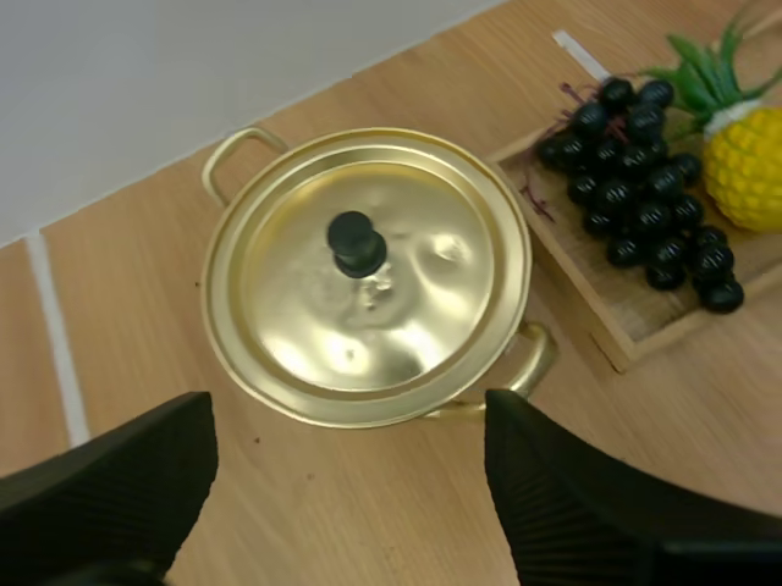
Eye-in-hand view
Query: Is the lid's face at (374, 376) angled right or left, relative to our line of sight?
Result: Left.
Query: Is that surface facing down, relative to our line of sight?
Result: No.
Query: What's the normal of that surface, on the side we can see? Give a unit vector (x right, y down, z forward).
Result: [-0.15, -0.39, -0.91]
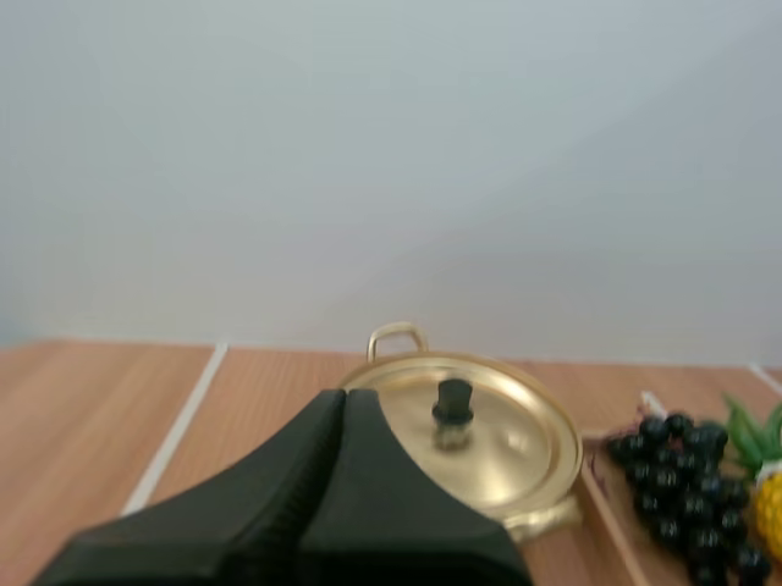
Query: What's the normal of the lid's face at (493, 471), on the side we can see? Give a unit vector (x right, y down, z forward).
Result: [0.10, -0.91, -0.40]
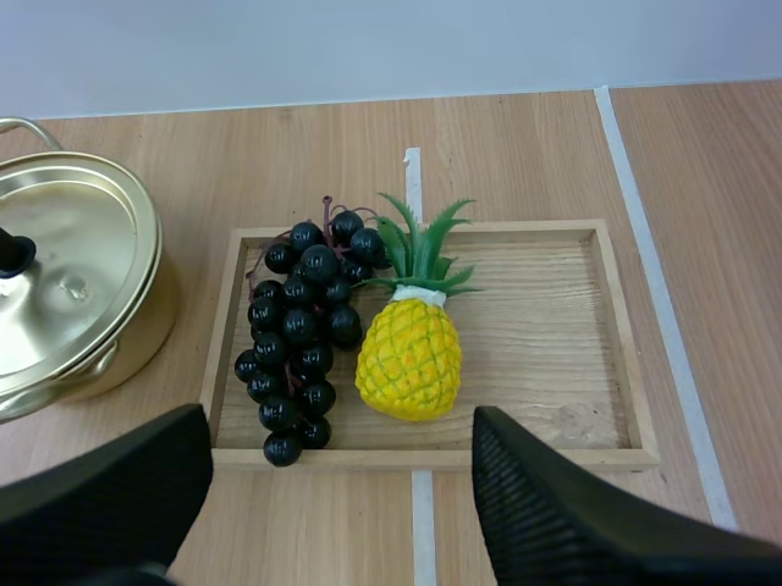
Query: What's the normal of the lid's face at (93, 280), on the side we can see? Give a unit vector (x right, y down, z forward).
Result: [0.00, -0.46, -0.89]
